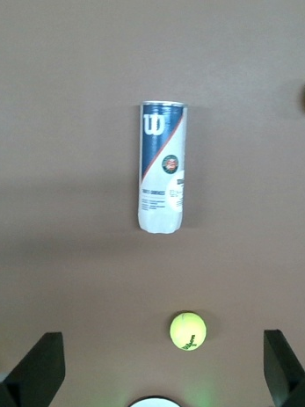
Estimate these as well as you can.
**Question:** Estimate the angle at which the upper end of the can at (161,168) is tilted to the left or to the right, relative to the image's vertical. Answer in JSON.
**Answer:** {"direction": "right", "degrees": 4}

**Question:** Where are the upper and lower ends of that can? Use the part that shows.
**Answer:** (165,100) and (157,232)

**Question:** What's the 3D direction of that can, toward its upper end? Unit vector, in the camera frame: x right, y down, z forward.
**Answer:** x=0.06, y=-0.98, z=-0.20

